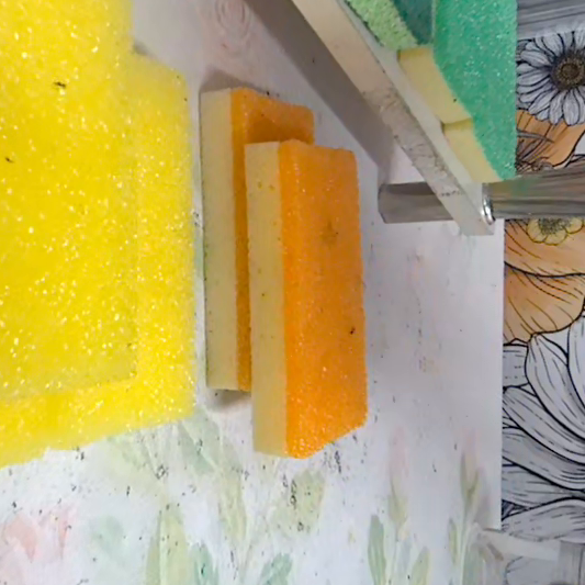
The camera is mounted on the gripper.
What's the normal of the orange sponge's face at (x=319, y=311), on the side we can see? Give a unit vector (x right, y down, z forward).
x=0.89, y=0.01, z=-0.45

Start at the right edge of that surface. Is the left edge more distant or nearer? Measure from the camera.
nearer

